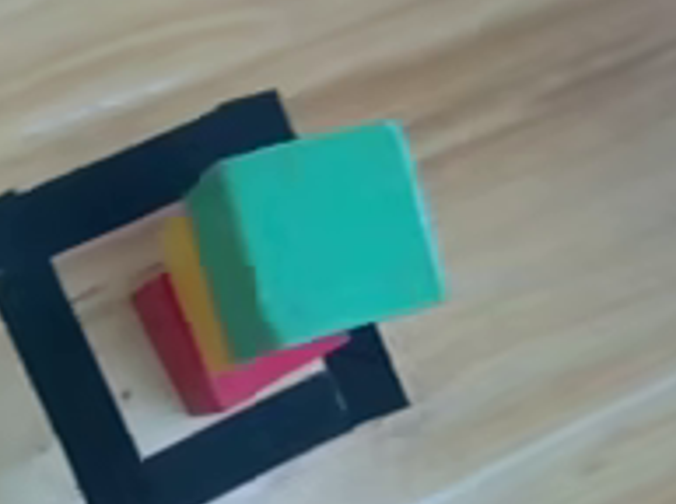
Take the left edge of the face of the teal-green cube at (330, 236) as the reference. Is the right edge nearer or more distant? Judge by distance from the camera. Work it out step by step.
Normal (right, down, forward): [0.33, -0.03, -0.94]
Result: More distant.
